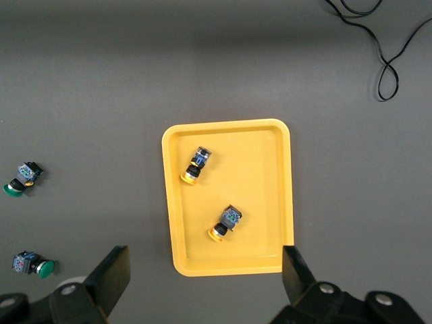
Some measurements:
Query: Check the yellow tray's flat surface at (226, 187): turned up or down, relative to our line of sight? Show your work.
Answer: Normal (right, down, forward): (-0.04, 0.11, -0.99)
Result: Down.
